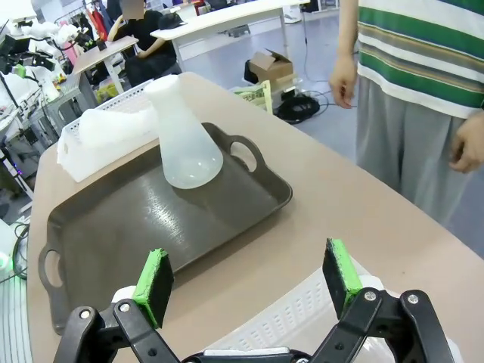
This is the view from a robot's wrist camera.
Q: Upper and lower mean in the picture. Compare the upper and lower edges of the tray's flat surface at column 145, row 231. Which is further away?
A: Upper
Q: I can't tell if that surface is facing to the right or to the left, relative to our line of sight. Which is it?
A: Left
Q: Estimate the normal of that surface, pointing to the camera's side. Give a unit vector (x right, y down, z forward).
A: [-0.21, -0.71, -0.68]
